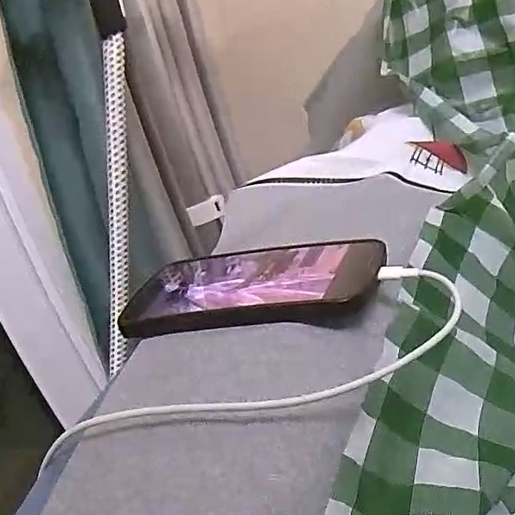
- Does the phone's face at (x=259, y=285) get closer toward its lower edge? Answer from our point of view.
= Yes.
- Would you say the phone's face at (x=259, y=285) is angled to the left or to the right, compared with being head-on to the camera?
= Left.
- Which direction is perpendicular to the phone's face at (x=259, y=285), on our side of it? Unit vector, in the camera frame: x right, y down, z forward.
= x=-0.25, y=-0.88, z=-0.41
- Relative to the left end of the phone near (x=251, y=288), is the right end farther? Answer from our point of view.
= No.
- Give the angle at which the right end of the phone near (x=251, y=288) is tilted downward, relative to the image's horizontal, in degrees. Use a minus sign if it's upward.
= -8
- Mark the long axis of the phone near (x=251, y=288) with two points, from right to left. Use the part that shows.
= (x=387, y=274) and (x=118, y=310)
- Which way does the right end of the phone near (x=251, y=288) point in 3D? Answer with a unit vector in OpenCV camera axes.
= x=0.93, y=-0.09, z=-0.37
